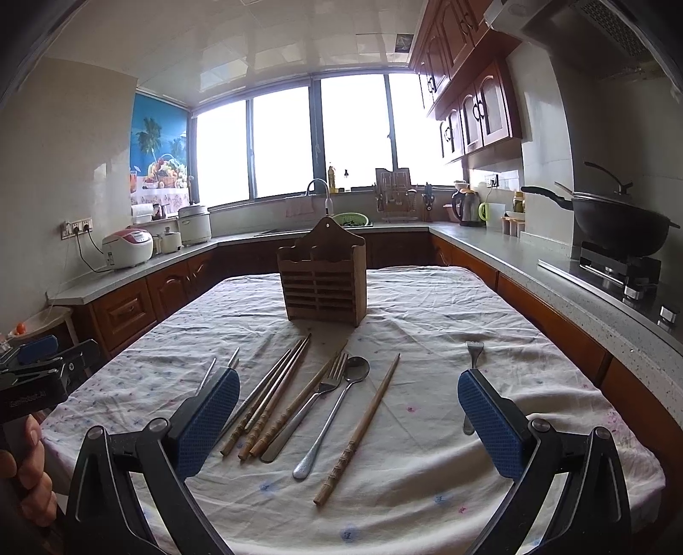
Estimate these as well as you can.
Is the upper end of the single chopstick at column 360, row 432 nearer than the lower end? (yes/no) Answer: no
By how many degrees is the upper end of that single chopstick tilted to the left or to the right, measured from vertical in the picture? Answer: right by 29°
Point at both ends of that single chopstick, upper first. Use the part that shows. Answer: column 399, row 354 and column 316, row 505
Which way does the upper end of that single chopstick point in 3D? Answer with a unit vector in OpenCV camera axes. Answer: [0.42, -0.25, 0.87]
